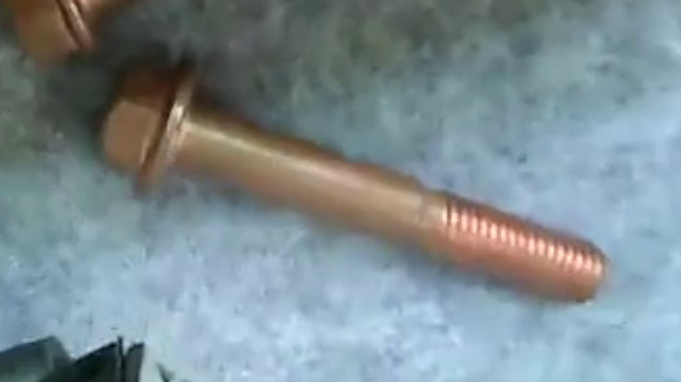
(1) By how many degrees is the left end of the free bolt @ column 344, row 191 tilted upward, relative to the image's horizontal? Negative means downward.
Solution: 19
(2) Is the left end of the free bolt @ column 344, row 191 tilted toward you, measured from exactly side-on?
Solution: Yes.
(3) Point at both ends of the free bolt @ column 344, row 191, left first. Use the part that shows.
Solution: column 108, row 107 and column 603, row 283
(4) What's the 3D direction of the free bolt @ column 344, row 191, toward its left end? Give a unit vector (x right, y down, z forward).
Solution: (-0.89, -0.33, -0.31)
